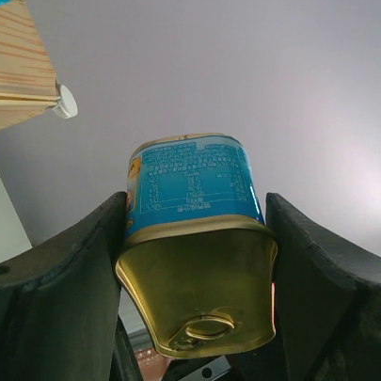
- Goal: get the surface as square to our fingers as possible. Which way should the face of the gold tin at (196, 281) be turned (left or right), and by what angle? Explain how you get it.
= Normal (right, down, forward): [0.05, 0.69, -0.72]
Fingers: [0.01, -0.82, 0.57]
Result: Turn it left by 4°
